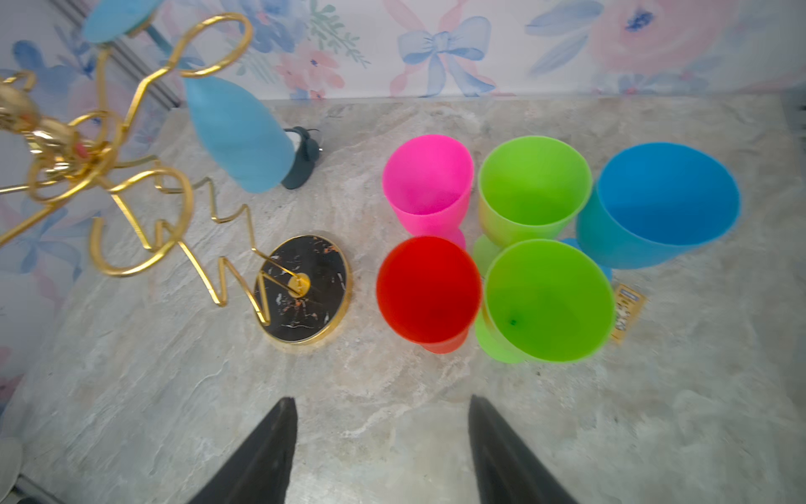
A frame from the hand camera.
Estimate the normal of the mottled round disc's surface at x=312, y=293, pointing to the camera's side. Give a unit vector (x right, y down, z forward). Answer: (-0.17, -0.37, -0.91)
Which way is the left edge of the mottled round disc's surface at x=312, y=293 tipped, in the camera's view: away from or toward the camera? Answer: away
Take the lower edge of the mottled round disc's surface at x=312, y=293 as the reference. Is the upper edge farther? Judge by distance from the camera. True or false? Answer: true
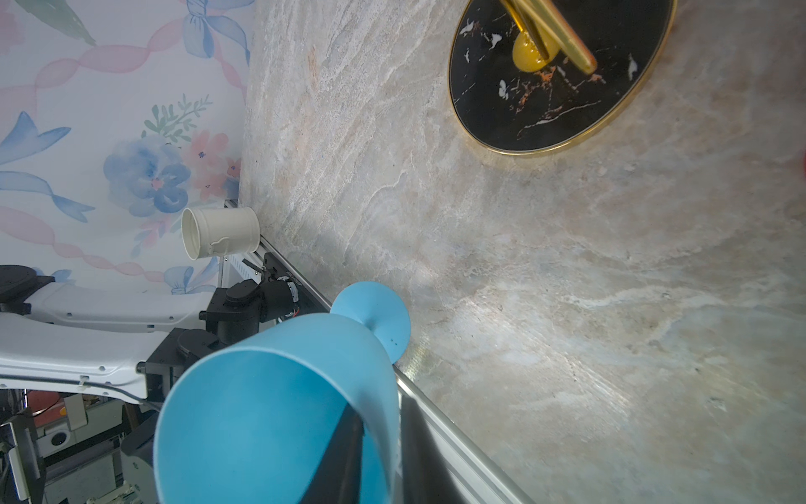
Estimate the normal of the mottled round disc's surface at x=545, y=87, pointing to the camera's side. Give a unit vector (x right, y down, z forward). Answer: (-0.58, 0.13, -0.80)
